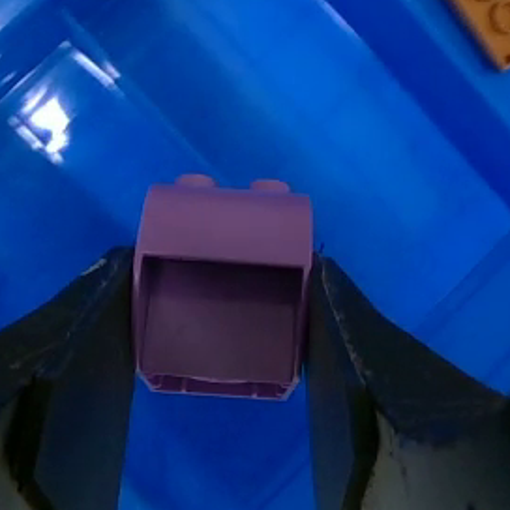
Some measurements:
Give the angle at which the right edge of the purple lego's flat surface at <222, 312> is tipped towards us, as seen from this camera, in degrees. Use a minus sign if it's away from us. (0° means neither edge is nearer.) 2
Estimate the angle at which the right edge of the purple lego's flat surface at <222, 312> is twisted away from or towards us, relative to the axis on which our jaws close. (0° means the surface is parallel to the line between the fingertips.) 0 degrees.
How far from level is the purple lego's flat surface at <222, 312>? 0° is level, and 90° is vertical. 14 degrees.
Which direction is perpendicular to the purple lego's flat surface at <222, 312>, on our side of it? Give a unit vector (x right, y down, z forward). (0.01, 0.02, -1.00)
